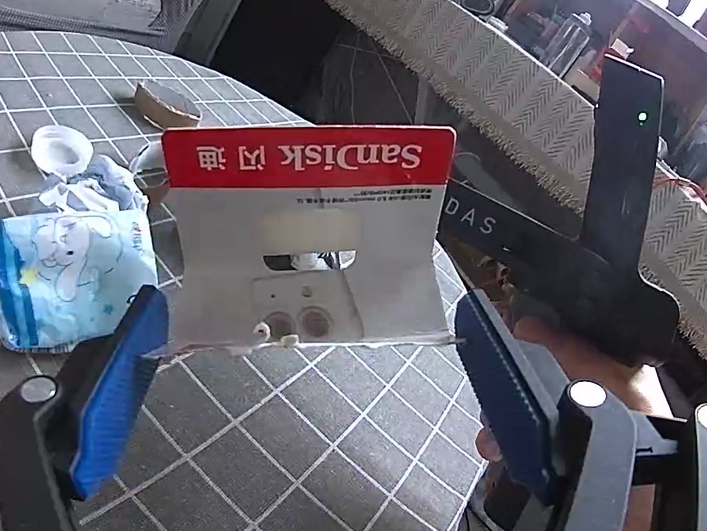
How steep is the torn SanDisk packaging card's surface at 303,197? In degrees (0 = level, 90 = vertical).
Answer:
89 degrees.
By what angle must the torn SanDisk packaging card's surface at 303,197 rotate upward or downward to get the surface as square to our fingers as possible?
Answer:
Turn it up by 13 degrees.
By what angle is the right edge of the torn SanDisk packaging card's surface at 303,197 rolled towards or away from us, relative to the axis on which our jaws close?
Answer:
Towards by 1 degree.
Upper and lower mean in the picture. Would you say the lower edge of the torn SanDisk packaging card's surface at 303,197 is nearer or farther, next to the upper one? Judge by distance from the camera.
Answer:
Farther.
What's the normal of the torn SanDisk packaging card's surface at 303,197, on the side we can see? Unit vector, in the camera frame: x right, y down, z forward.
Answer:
(0.06, 0.64, -0.77)
